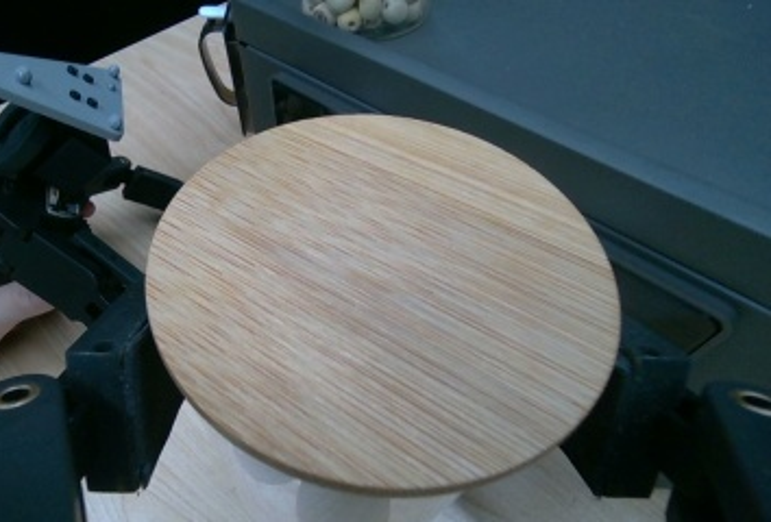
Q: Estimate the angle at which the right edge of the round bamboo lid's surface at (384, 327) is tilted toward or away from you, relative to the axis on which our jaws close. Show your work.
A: Normal (right, down, forward): (0.13, -0.56, -0.82)
Line between the fingertips: (0.99, 0.01, 0.17)
Result: 1 deg toward me.
